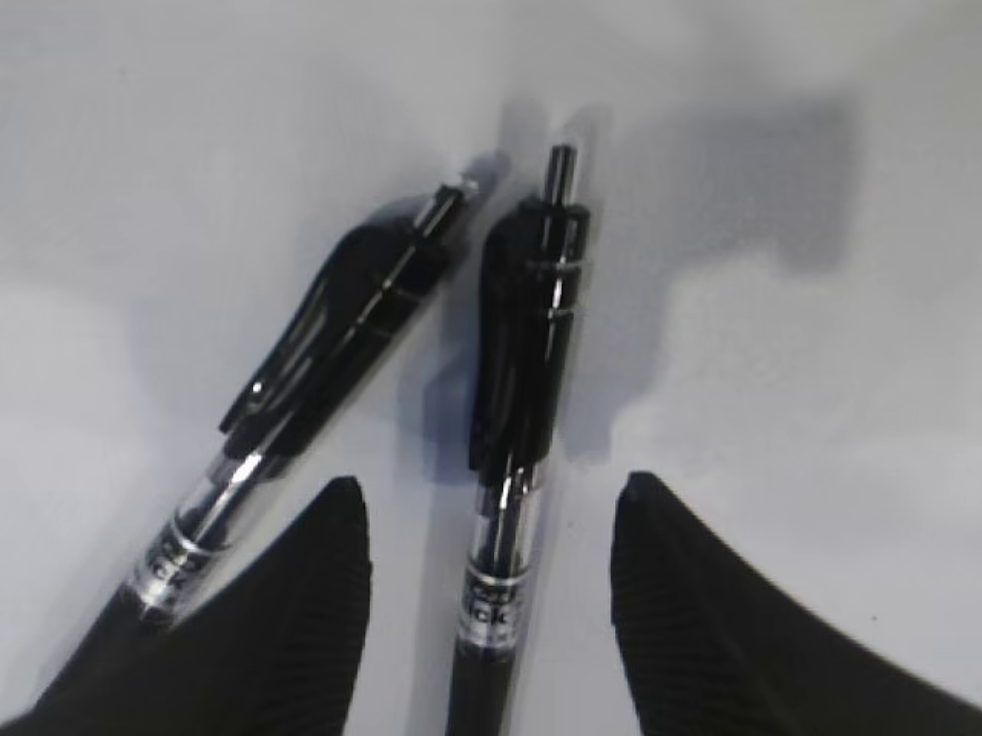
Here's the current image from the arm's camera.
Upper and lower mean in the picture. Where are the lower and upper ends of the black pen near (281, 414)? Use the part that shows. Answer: (73, 712) and (452, 170)
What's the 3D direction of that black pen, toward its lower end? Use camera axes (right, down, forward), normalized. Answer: (-0.59, 0.76, 0.29)
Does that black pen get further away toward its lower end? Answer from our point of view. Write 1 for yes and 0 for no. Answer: 1
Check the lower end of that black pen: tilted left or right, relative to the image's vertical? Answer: Left
